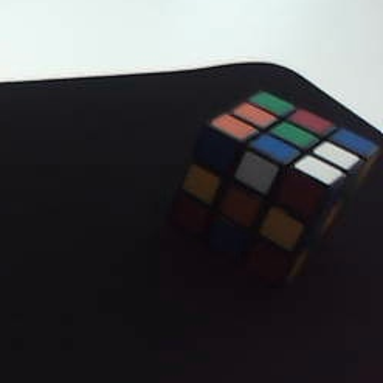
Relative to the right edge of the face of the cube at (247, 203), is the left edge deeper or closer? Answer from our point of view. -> deeper
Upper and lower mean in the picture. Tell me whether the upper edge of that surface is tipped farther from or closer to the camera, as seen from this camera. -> closer
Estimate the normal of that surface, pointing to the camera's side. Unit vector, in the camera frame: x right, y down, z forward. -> [-0.47, 0.36, -0.81]
